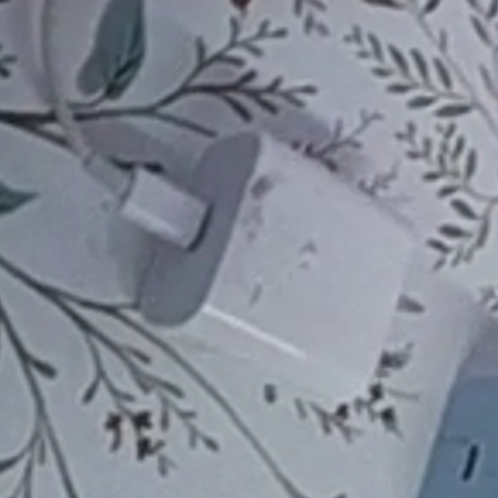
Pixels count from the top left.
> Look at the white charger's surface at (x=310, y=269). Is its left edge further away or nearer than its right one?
Nearer
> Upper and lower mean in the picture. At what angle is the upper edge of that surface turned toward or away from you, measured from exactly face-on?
2° away from me
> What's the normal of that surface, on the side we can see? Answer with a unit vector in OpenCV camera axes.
[0.54, -0.05, -0.84]
